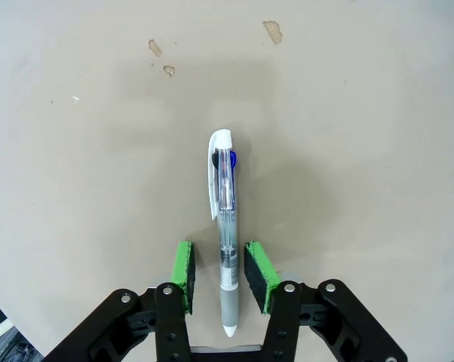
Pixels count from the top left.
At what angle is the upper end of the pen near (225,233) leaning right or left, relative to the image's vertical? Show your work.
Ends: upper (216,129); lower (233,336)
Result: 5 degrees left

